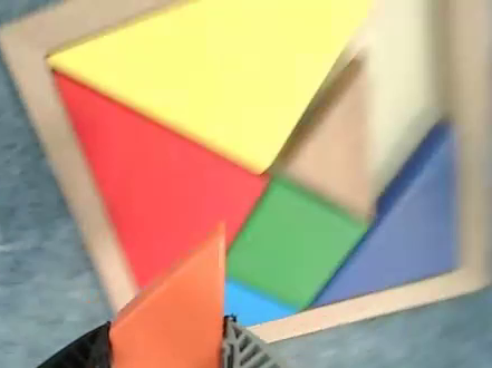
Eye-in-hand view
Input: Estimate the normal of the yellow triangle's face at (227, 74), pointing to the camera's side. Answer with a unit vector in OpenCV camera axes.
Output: (0.09, 0.30, -0.95)
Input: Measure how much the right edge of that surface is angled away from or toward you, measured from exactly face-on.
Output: 3° away from me
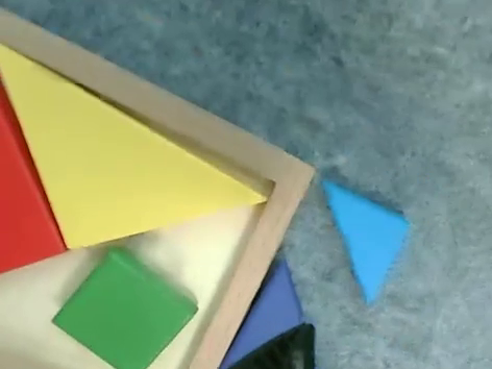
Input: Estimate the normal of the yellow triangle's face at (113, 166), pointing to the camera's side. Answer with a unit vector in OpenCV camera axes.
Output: (-0.15, 0.03, -0.99)
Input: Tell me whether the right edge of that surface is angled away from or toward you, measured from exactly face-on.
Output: Toward me
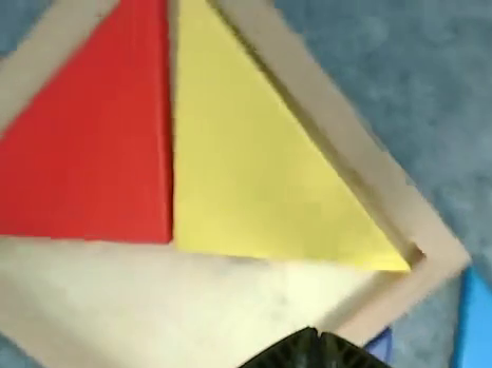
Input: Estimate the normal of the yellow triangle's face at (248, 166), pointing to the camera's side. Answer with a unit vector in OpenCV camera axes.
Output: (-0.15, 0.17, -0.97)
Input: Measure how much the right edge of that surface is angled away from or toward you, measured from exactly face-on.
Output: 8° toward me
